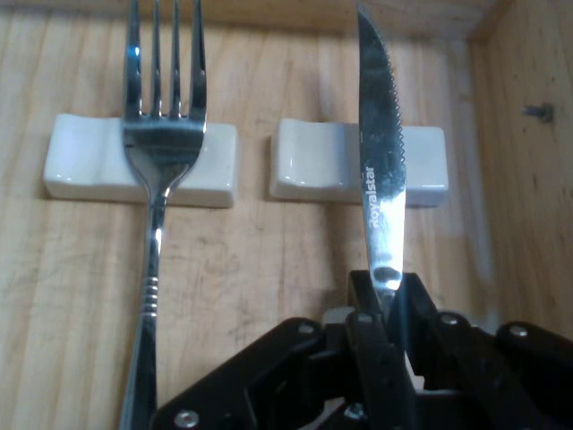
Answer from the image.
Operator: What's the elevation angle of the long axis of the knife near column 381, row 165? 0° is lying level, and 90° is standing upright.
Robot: 3°
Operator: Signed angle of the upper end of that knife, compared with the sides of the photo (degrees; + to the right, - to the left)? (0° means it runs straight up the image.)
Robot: -3
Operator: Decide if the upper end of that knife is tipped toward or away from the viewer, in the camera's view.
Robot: away
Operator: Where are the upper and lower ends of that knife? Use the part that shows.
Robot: column 372, row 3 and column 390, row 318
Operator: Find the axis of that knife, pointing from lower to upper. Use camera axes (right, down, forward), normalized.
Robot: [0.00, -0.95, 0.31]
